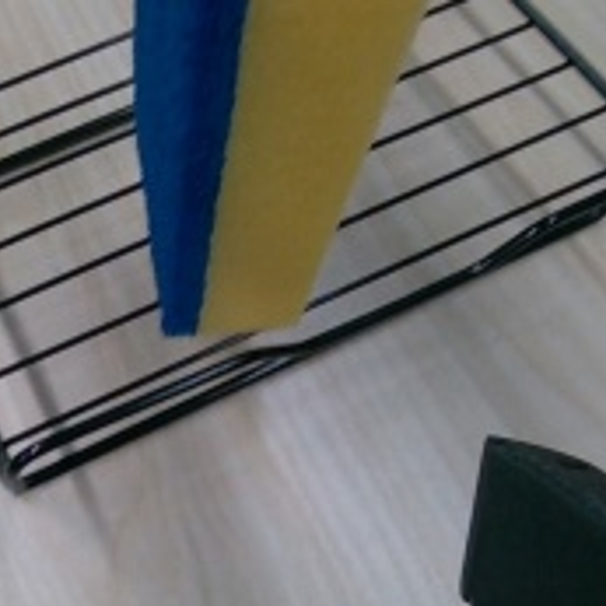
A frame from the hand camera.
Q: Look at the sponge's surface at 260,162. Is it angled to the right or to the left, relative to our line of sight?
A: to the right
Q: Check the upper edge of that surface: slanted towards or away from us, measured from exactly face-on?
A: towards us
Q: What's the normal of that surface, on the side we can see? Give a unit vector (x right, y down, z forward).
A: (0.13, 0.84, -0.52)
